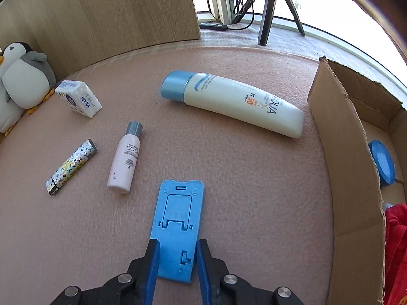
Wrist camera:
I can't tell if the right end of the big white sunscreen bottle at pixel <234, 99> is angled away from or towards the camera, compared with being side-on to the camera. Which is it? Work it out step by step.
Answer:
Ends: right <304, 128>; left <161, 83>
Axis, left to right (right, down, forward): x=0.89, y=0.35, z=-0.28
Result: Towards.
